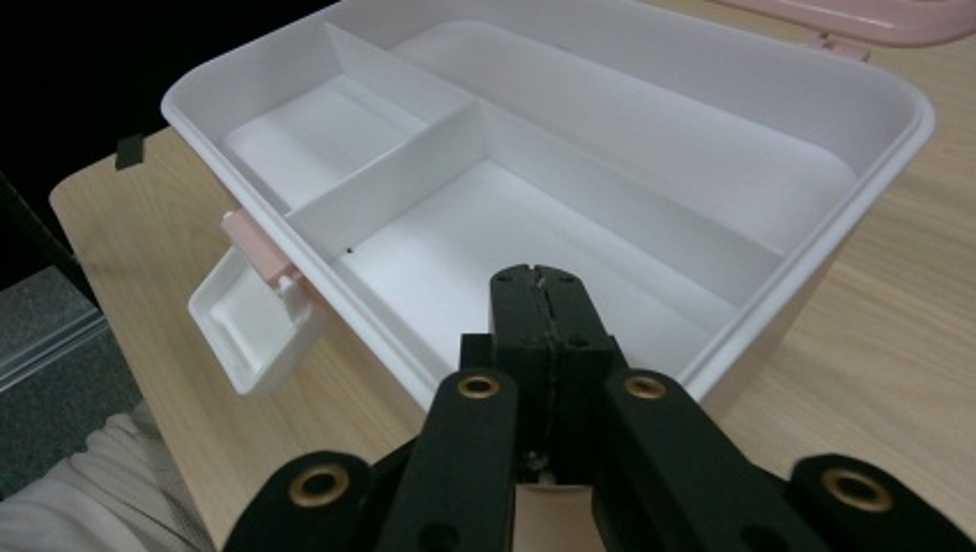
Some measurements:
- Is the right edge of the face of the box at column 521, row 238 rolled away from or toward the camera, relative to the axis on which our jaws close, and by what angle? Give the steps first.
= Normal (right, down, forward): (-0.12, -0.63, -0.77)
Line between the fingertips: (1.00, 0.01, 0.01)
Result: 7 deg toward the camera.
